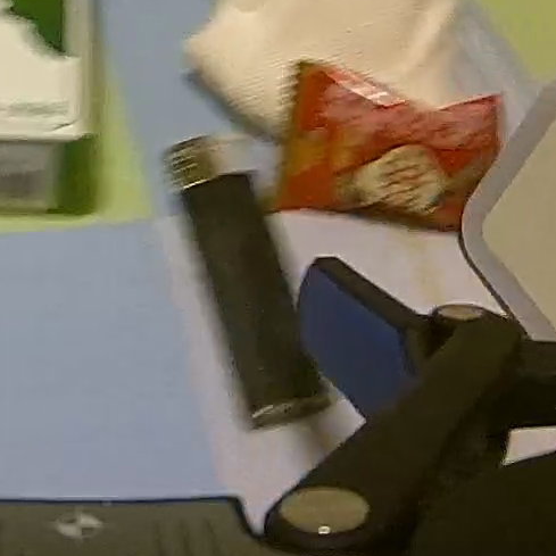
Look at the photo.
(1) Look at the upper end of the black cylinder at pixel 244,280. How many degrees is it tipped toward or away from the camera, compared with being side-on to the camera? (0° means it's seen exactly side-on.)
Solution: 25 degrees away
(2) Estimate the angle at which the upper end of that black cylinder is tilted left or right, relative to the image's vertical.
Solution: 19 degrees left
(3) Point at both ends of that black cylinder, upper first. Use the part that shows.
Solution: 195,137 and 291,422
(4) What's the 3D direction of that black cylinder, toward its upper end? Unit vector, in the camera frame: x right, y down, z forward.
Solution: (-0.32, -0.86, 0.41)
